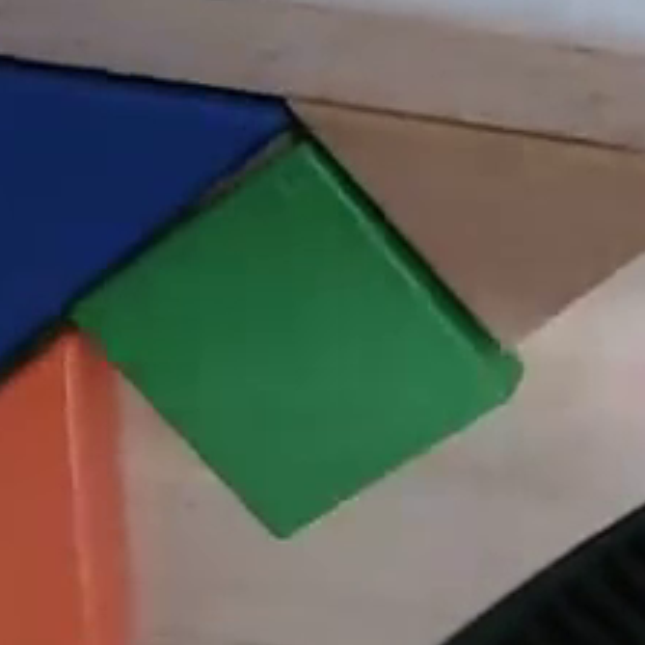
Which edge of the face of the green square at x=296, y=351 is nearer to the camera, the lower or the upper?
Upper
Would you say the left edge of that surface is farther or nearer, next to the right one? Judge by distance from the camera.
Farther
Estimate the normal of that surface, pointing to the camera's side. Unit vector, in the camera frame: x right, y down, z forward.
x=-0.33, y=0.37, z=-0.87
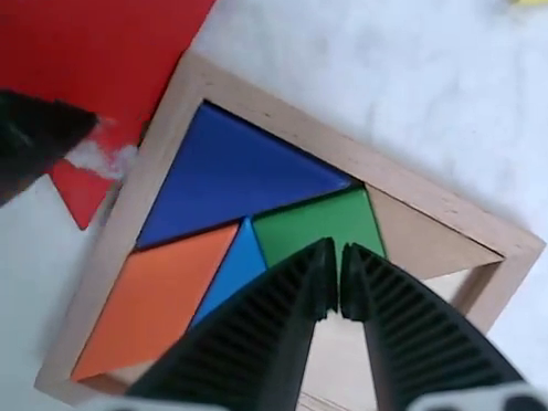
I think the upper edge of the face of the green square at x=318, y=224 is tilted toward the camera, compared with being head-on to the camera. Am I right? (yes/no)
Yes
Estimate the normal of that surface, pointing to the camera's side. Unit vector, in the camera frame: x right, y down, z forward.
x=-0.14, y=0.29, z=-0.95
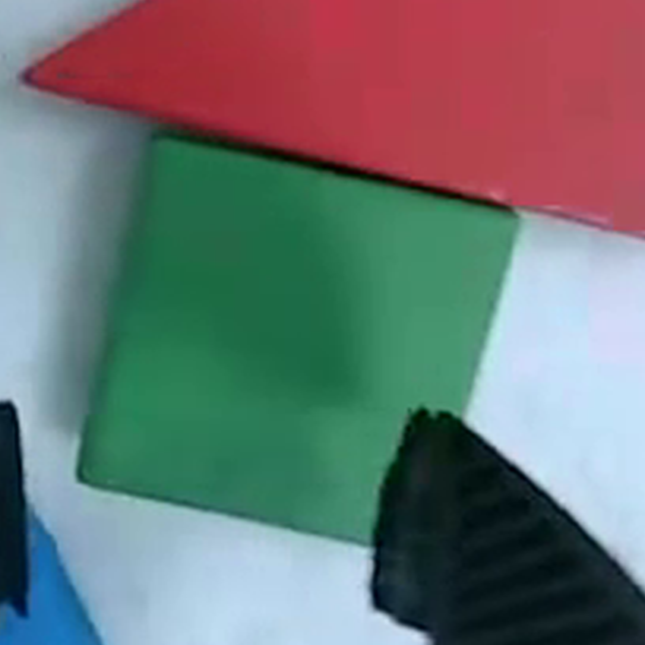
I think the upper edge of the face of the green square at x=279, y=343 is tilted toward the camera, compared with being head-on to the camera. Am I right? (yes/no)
Yes
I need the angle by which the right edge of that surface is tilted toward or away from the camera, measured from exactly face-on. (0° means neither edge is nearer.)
4° away
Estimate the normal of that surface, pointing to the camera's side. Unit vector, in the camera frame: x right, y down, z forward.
x=0.10, y=0.24, z=-0.97
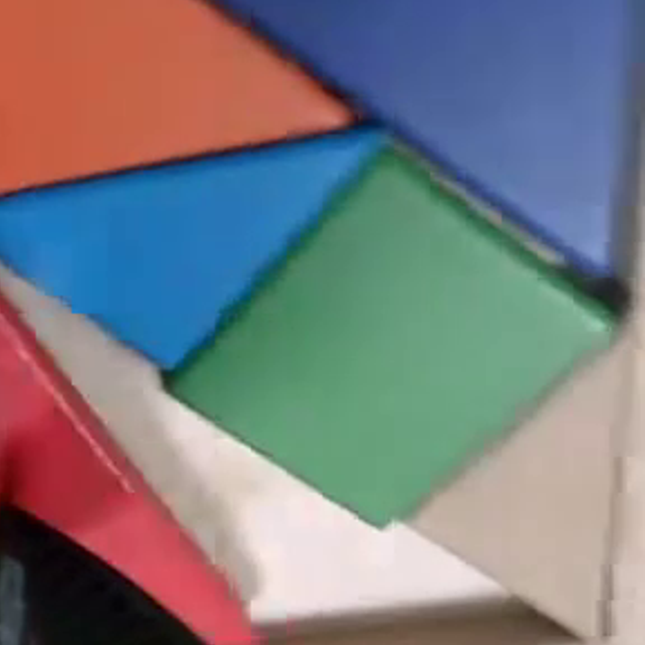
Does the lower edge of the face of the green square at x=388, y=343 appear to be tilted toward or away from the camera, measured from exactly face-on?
Away
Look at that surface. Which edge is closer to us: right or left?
Left
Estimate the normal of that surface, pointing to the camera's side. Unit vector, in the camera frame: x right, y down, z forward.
x=0.29, y=0.42, z=-0.86
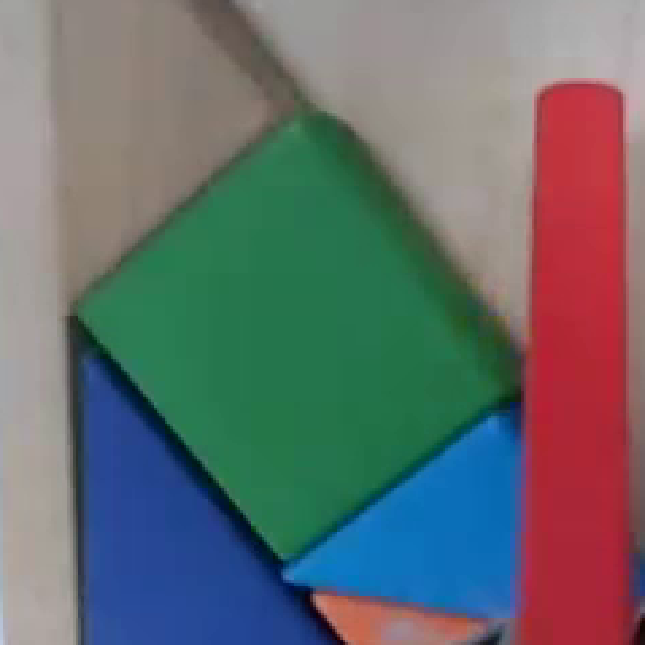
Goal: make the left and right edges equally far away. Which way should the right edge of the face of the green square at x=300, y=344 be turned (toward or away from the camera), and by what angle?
Turn it 21° away from the camera
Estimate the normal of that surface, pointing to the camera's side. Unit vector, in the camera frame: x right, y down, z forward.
x=-0.33, y=0.19, z=-0.92
